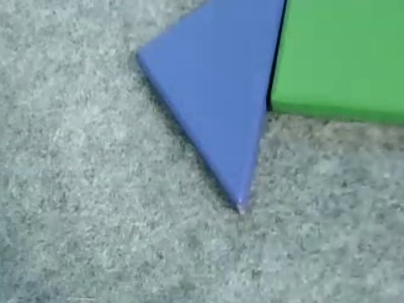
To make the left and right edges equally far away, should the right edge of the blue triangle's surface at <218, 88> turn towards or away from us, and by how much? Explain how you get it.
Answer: Normal (right, down, forward): x=-0.18, y=-0.34, z=-0.92
Result: Turn it away from us by 10°.
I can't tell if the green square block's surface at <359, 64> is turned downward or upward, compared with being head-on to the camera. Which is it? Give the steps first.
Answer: Normal (right, down, forward): x=-0.19, y=-0.31, z=-0.93
Result: Upward.
